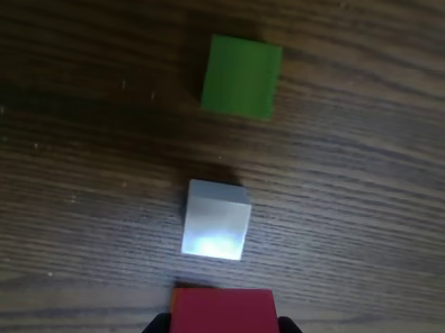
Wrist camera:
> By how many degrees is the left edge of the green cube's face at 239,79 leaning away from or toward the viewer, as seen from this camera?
toward by 5°
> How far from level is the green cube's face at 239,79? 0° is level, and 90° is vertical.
2°
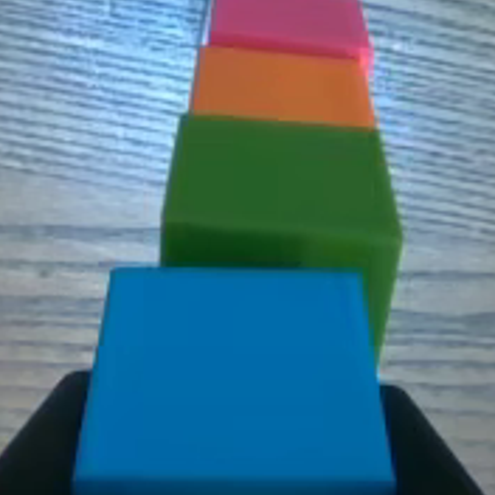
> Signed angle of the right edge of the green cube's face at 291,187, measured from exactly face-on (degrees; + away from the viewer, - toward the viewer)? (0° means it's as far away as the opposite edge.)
6
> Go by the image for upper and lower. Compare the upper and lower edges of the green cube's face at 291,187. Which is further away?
upper
